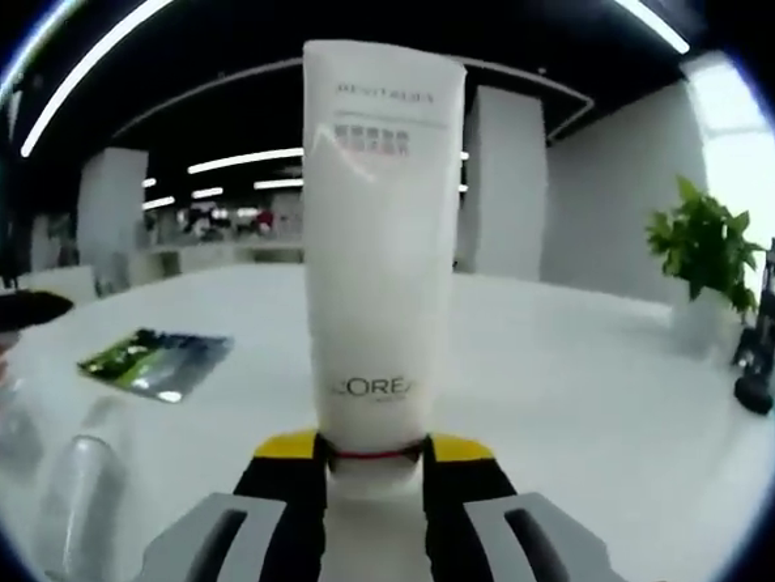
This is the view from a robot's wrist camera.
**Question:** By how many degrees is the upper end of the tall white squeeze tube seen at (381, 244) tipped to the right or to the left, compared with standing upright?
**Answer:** 1° left.

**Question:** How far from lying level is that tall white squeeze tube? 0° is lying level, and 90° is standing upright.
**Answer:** 88°.

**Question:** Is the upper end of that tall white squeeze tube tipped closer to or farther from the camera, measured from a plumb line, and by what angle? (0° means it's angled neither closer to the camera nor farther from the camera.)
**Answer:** 2° farther.

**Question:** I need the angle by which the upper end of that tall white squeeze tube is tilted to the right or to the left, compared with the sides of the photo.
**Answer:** 2° right.

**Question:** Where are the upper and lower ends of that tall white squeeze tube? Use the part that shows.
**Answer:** (387, 37) and (375, 456)

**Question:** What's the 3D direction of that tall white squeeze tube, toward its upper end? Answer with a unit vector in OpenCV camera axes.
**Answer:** (0.04, -0.98, -0.17)

